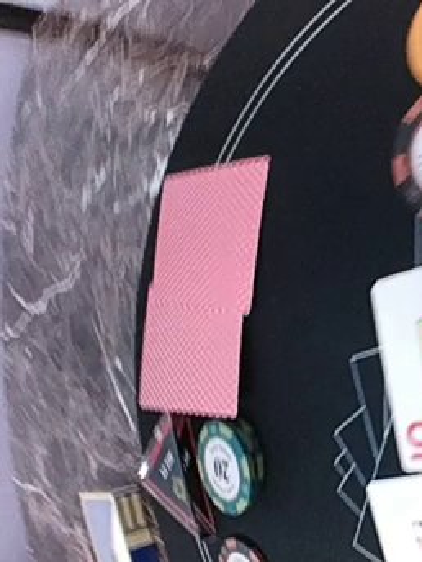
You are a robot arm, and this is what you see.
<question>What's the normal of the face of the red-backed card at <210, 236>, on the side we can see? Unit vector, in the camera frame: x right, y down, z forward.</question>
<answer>[-0.83, -0.06, -0.56]</answer>
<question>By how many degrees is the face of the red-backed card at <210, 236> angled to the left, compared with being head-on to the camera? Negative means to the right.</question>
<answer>57</answer>
